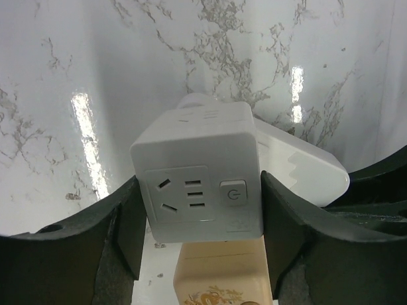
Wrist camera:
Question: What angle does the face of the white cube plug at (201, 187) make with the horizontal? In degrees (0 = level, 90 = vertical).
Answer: 20 degrees

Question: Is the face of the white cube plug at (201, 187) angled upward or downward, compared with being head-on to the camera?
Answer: down

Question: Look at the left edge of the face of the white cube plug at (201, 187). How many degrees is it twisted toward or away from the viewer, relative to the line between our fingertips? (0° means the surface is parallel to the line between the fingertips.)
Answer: away by 3 degrees

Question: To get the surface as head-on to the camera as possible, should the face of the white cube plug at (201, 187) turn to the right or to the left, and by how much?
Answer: turn it right by 5 degrees

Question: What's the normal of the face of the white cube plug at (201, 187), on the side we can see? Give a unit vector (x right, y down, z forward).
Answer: (-0.07, 0.38, -0.92)

